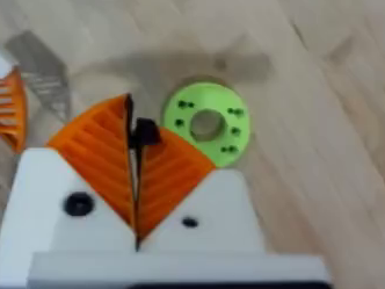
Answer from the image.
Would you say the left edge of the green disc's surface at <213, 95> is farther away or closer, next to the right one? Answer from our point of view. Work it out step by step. Normal (right, down, forward): [0.13, 0.21, -0.97]
Result: closer
